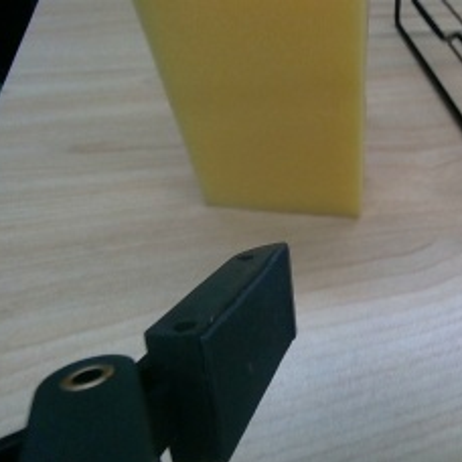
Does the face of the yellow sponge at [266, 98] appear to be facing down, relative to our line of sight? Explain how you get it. Normal (right, down, forward): (-0.28, 0.75, -0.60)
Result: yes
